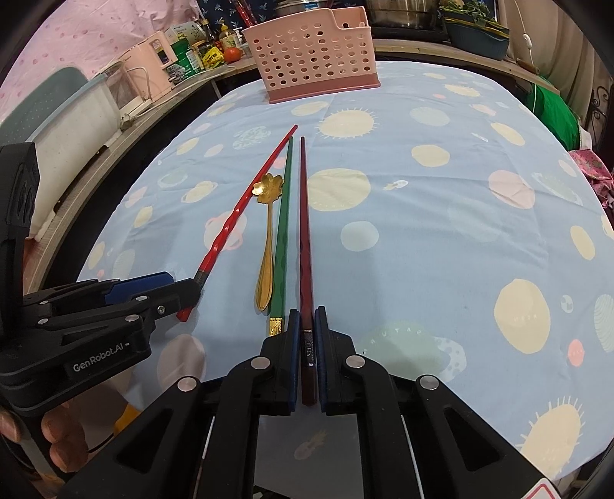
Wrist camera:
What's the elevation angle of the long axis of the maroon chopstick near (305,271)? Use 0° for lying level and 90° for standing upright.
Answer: 3 degrees
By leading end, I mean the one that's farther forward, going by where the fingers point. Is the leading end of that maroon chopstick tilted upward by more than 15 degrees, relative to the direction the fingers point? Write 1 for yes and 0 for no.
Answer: 1
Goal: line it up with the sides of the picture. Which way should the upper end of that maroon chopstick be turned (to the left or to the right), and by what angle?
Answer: Turn it right by 2 degrees
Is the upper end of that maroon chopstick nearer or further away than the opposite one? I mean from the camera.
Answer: Further away
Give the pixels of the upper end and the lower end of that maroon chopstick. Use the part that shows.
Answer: (302,136) and (309,405)
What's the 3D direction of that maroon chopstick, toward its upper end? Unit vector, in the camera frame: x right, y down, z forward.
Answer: [-0.03, -0.79, 0.62]
